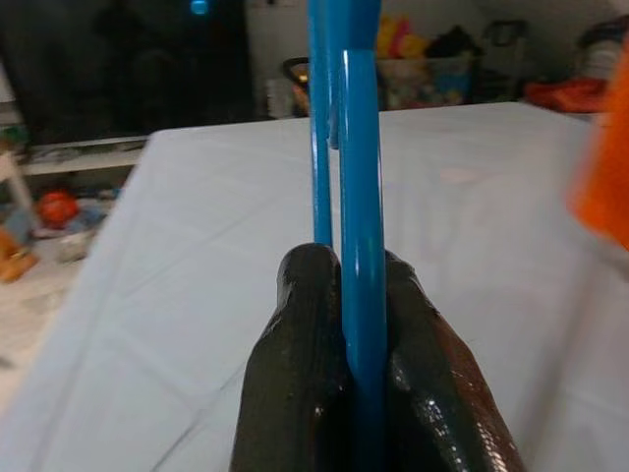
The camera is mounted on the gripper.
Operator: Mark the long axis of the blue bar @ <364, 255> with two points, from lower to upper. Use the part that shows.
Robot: <372, 470> and <356, 50>
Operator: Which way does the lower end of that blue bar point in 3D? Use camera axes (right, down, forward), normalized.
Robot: x=0.02, y=0.99, z=-0.15
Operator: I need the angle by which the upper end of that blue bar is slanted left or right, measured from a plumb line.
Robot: left by 6°
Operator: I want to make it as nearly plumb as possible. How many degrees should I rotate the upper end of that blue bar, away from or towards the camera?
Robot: turn it towards the camera by 36°
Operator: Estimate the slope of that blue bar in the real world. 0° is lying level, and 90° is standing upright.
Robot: 54°
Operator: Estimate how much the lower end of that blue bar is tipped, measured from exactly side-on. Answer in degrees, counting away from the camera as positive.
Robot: -7
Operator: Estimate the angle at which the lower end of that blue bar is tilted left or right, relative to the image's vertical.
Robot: right by 2°
